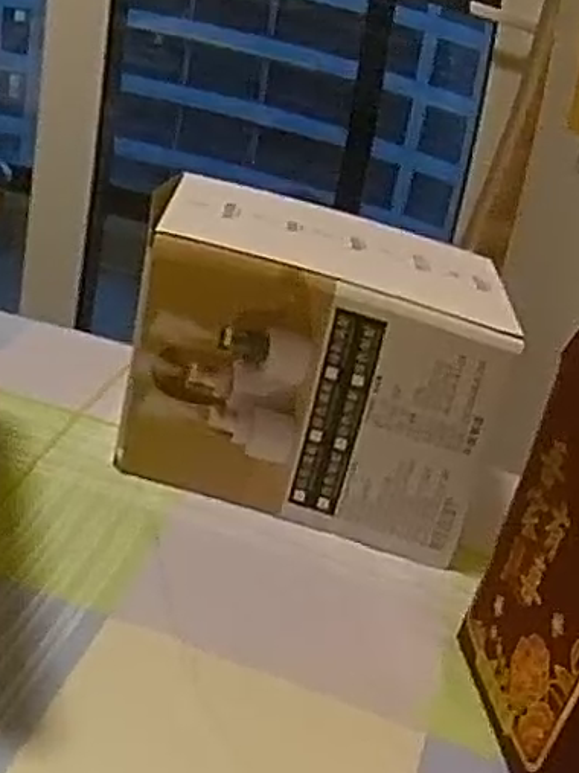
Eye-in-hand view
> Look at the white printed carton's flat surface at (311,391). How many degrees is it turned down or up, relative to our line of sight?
23 deg down.
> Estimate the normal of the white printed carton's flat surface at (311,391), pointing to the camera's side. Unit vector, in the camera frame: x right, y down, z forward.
x=-0.05, y=0.39, z=-0.92
